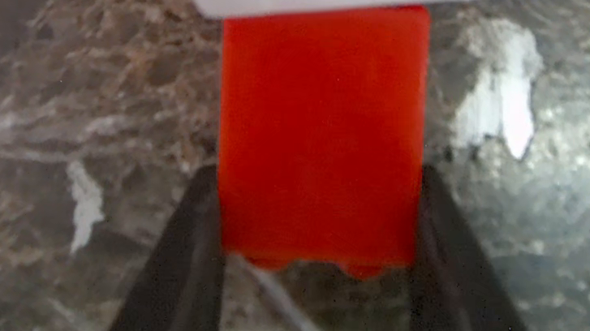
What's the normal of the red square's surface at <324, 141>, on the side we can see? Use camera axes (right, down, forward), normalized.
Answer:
(-0.08, 0.46, -0.88)
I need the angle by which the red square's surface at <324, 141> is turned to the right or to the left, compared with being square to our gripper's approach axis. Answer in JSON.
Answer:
{"direction": "left", "degrees": 4}
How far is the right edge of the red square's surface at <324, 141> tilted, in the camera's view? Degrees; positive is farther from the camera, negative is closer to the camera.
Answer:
-2
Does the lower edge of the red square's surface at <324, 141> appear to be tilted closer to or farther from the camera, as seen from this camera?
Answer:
farther
